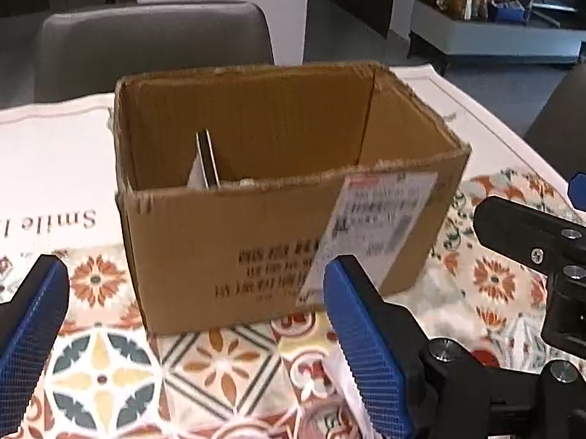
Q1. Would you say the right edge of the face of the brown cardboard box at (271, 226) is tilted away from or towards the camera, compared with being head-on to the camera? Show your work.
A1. Normal (right, down, forward): x=0.30, y=0.69, z=-0.66
Result: Away from the camera.

